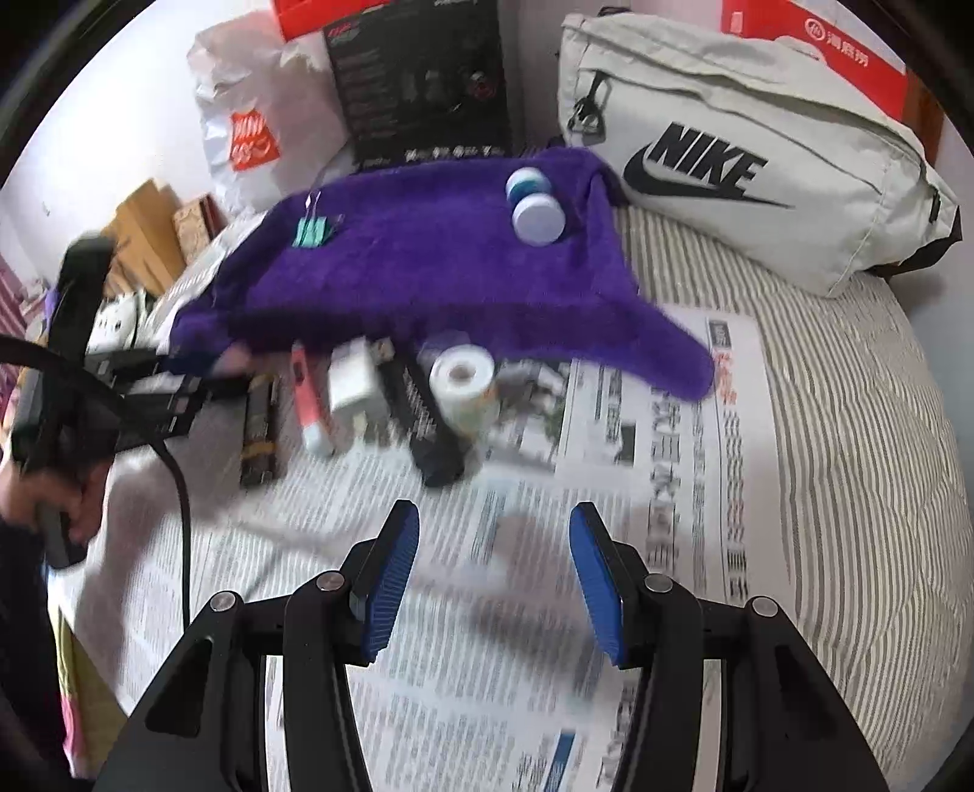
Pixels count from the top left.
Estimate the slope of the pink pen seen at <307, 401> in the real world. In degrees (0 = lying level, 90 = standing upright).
3 degrees
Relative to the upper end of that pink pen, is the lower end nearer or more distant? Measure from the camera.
nearer
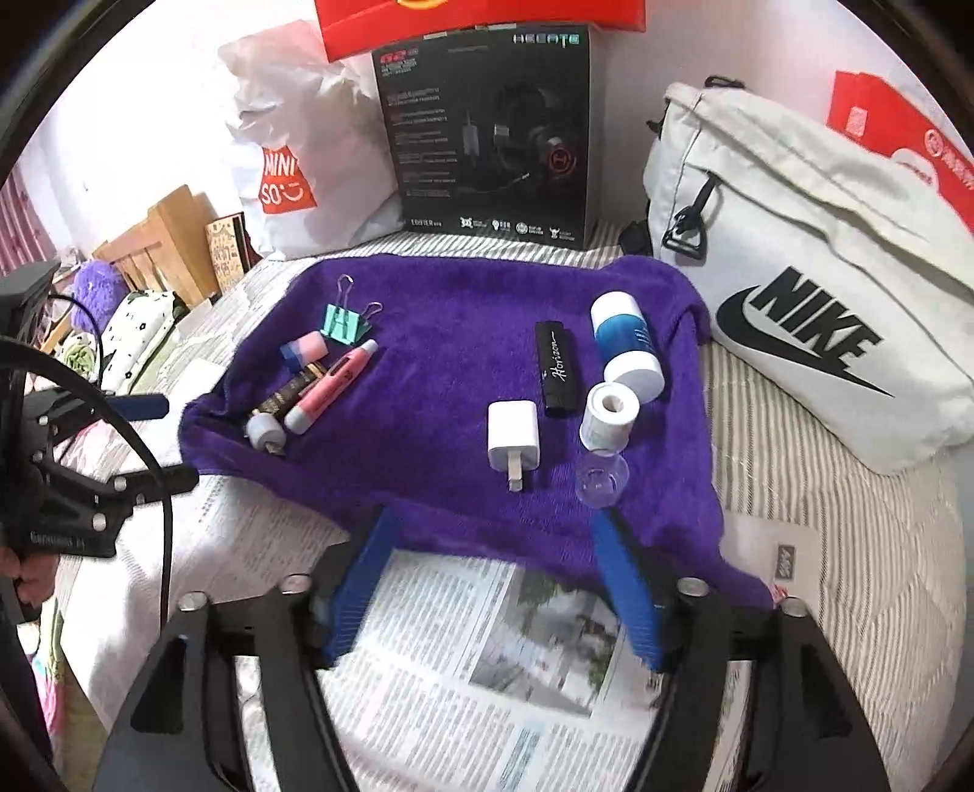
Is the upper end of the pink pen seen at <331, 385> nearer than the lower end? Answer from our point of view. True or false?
false
